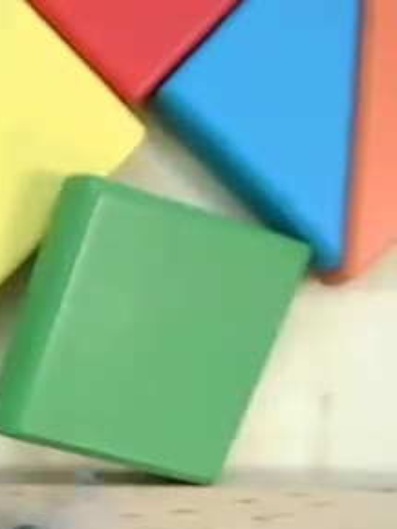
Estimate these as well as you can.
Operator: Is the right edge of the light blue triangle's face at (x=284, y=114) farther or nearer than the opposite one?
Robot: farther
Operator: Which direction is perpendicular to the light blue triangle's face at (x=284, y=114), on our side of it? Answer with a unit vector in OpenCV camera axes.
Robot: [0.31, 0.00, -0.95]
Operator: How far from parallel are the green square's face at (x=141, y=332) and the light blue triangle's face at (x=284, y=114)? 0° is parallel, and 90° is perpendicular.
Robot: 9 degrees
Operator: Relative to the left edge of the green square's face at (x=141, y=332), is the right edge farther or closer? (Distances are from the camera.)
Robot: farther
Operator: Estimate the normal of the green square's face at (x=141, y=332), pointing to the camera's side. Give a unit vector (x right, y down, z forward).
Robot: [0.45, 0.00, -0.89]
